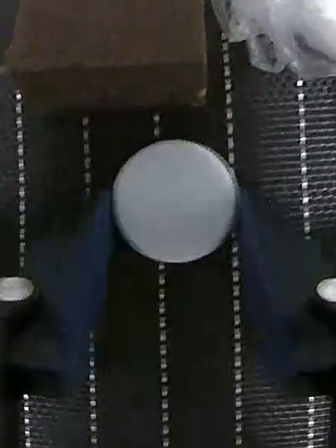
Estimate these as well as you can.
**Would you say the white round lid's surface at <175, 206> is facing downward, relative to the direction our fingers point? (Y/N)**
N

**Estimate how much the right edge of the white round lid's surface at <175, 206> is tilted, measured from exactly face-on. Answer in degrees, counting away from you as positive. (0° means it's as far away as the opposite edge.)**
-3

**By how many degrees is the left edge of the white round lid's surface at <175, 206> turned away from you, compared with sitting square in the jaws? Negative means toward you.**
4

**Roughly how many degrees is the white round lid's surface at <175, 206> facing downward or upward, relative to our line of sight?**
down by 4°

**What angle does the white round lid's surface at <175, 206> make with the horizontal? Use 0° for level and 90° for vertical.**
9°

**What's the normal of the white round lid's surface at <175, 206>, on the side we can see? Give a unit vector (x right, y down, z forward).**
[-0.07, 0.11, -0.99]

